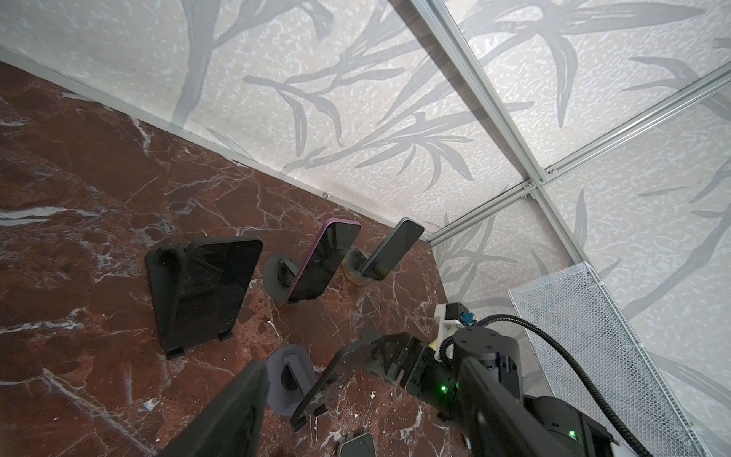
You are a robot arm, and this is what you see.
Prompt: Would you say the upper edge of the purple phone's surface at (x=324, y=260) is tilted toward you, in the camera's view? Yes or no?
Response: Yes

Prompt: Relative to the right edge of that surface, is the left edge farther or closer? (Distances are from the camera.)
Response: Closer

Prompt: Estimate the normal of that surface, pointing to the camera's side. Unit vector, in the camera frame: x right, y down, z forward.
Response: [0.58, 0.62, -0.54]

